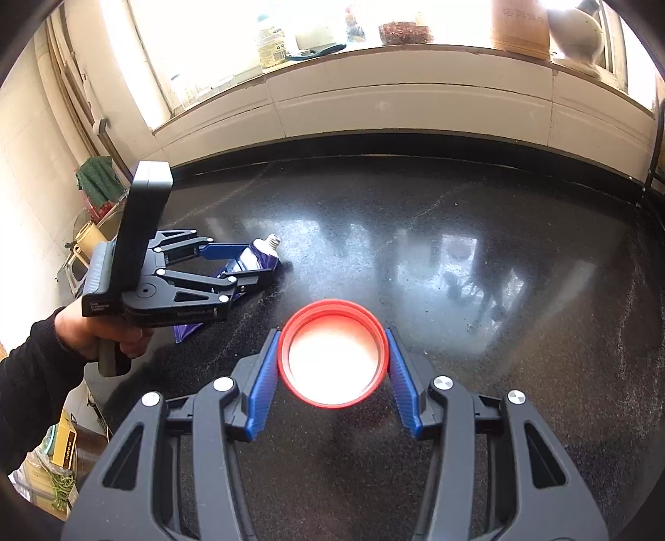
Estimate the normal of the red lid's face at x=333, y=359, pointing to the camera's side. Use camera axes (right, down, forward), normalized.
[-0.01, -0.56, -0.83]
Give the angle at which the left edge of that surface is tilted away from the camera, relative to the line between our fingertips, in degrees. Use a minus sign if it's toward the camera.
1
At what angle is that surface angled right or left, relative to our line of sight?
Left by 1°.
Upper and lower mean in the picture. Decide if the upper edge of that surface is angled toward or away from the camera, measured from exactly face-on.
Away from the camera.
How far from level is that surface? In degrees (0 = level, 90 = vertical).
15°.
